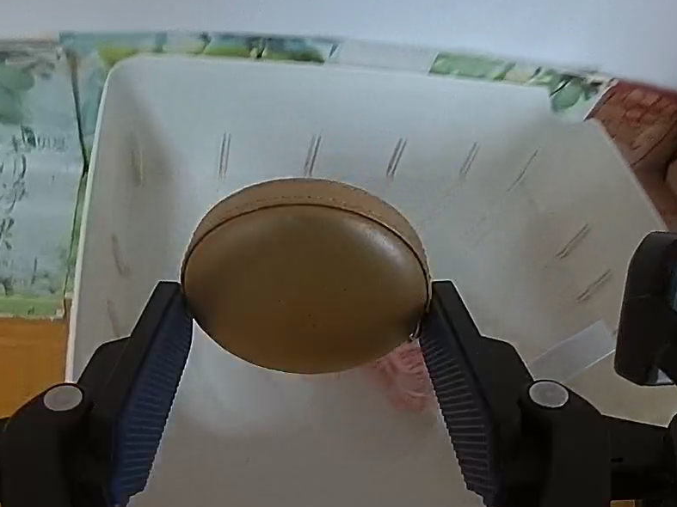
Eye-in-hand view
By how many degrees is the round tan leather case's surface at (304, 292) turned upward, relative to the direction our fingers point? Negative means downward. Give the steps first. Normal (right, down, forward): x=0.05, y=0.54, z=-0.84
Fingers: x=-0.08, y=-0.43, z=0.90
Result: -7
